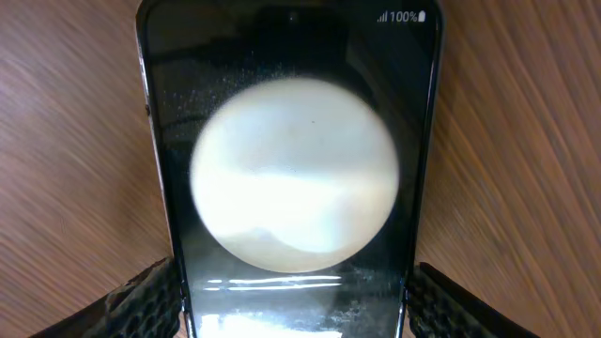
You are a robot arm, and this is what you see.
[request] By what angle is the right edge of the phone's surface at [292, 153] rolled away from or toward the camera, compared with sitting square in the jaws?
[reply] away from the camera by 2°
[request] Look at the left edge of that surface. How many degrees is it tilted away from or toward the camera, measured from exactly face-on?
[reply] 0°
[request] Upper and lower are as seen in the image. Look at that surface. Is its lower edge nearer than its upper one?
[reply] no
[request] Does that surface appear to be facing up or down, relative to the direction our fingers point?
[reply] up
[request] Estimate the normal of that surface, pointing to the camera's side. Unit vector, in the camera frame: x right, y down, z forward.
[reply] (0.03, 0.28, -0.96)
